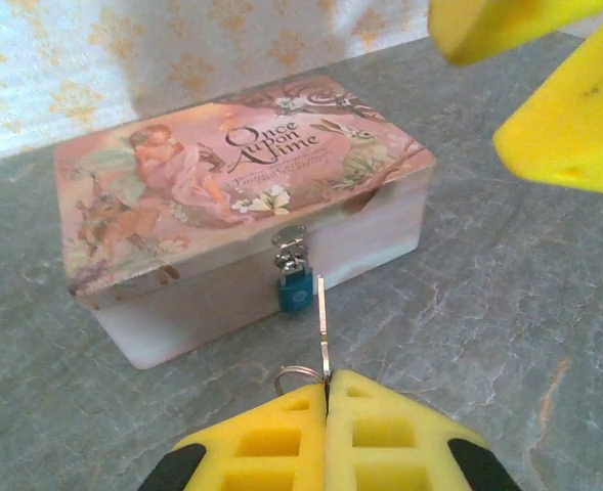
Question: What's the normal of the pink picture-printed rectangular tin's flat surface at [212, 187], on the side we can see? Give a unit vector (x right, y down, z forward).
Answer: (-0.07, -0.70, -0.71)

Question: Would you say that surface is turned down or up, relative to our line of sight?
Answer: up

